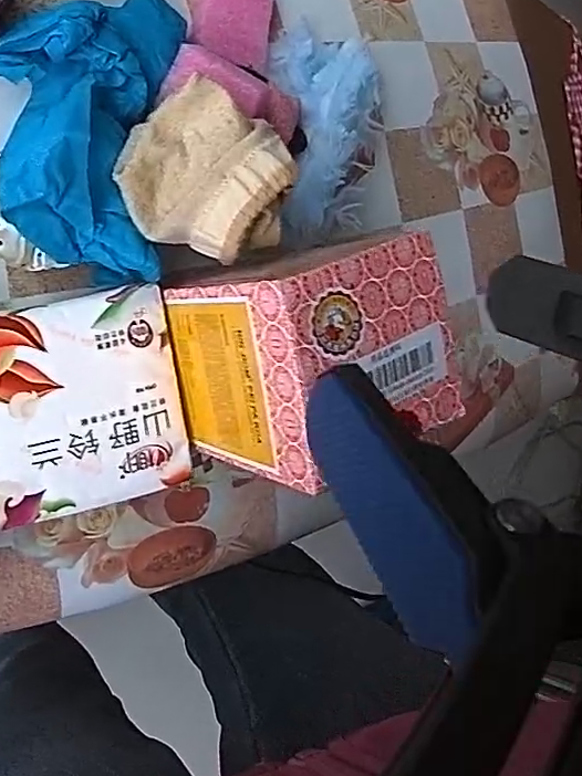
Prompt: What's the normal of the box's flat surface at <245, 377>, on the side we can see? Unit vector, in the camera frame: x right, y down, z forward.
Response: (-0.79, 0.30, -0.53)

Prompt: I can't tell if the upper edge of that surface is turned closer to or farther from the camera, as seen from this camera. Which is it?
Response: closer

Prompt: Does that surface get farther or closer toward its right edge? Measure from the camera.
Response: closer

